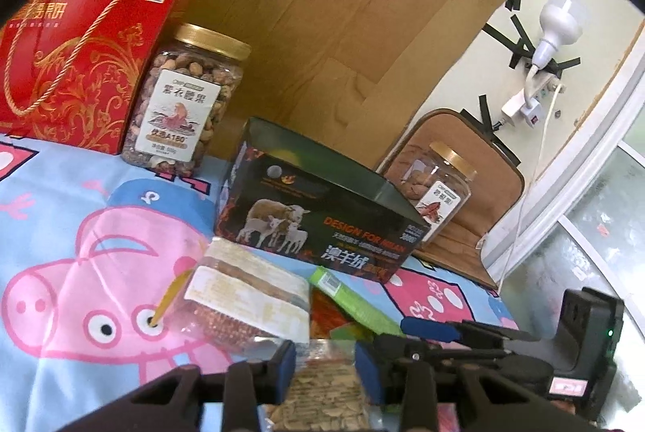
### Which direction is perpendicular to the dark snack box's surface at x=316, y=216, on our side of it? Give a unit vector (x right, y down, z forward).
x=0.26, y=0.52, z=-0.82

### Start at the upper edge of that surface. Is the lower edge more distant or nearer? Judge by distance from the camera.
more distant

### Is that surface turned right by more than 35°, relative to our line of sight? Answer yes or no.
no

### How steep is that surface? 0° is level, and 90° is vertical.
86°

